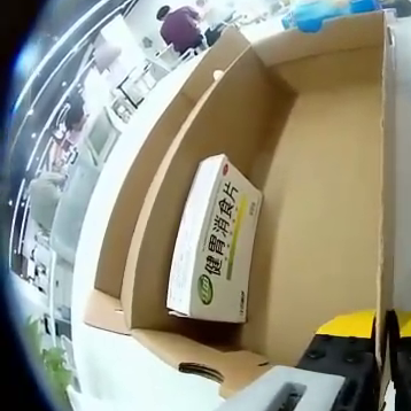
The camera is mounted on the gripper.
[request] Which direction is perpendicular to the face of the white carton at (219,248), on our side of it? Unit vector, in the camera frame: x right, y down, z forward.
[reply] x=0.68, y=-0.06, z=-0.73
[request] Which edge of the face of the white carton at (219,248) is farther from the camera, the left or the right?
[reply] Right
